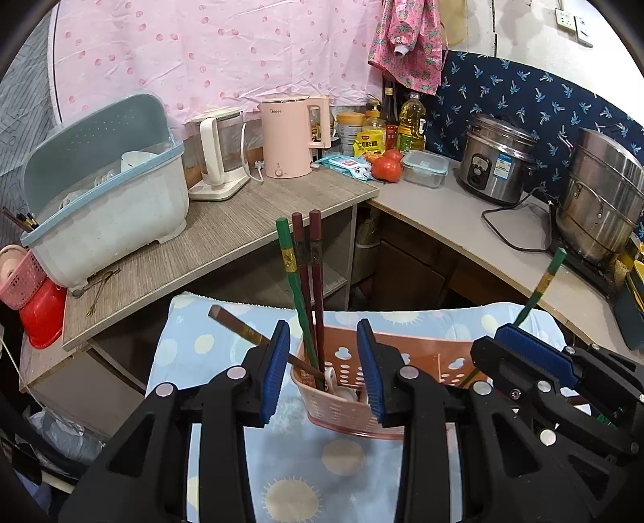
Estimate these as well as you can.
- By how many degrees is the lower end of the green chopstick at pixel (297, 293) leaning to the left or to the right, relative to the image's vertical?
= Right by 13°.
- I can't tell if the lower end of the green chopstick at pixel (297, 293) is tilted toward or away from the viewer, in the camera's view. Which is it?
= Away.
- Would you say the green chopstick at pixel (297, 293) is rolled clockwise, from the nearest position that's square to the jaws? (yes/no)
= No.
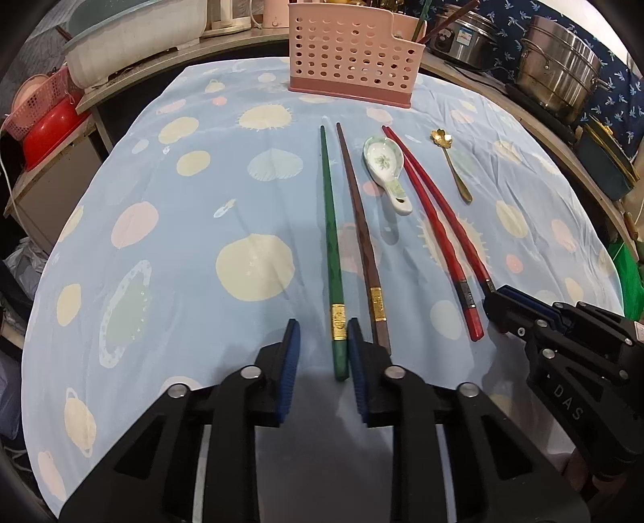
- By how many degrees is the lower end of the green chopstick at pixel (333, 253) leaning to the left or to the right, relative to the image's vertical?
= Right by 5°.
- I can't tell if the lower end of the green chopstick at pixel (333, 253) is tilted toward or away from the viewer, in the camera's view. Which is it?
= Toward.
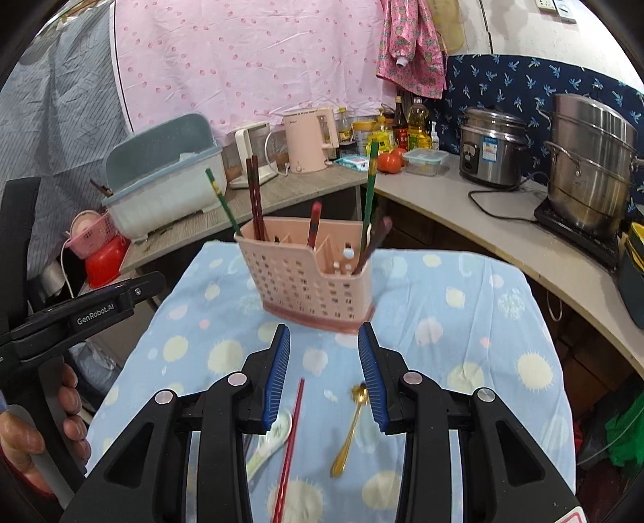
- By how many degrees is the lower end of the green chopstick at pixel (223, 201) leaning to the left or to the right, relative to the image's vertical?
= Right by 27°.
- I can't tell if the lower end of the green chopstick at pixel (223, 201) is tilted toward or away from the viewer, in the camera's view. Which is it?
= Away.
